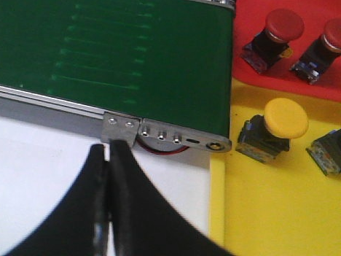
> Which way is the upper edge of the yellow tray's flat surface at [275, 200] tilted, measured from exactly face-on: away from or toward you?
Away.
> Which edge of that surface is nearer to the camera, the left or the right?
Left.
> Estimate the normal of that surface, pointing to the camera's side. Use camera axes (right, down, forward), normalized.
[0.21, -0.39, -0.90]
